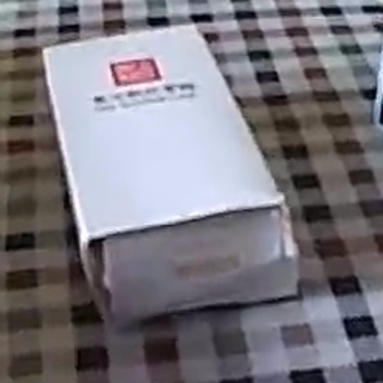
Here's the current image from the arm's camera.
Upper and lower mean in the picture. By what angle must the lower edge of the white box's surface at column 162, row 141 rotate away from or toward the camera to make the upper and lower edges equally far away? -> turn it 55° away from the camera
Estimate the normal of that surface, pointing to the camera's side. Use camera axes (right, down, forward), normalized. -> [-0.01, -0.78, -0.62]
